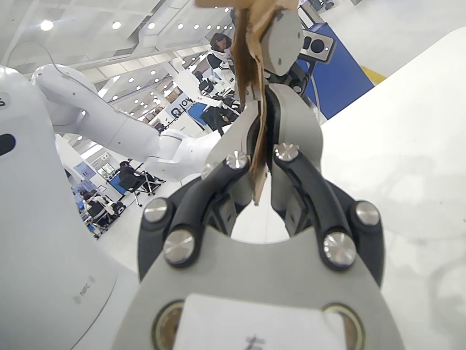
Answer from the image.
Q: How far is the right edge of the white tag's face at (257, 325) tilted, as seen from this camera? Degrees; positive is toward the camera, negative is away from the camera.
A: 1
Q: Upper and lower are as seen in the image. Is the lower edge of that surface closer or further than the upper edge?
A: Closer.
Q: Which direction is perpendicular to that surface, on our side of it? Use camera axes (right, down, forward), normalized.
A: [-0.08, -0.67, -0.74]
